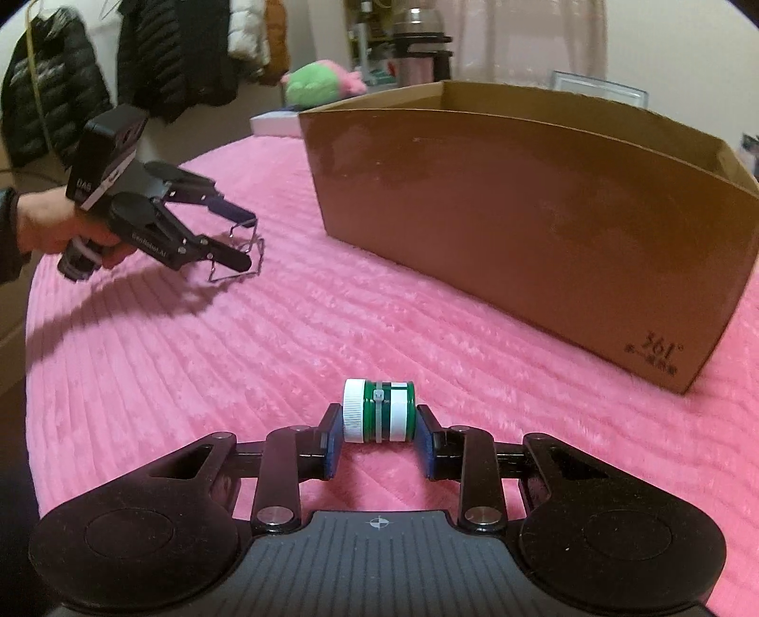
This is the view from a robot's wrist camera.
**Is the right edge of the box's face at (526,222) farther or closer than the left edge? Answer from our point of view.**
closer

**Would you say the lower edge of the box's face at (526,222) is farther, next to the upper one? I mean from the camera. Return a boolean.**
true

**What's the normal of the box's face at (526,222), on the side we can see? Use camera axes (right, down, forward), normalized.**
(-0.70, 0.54, -0.48)

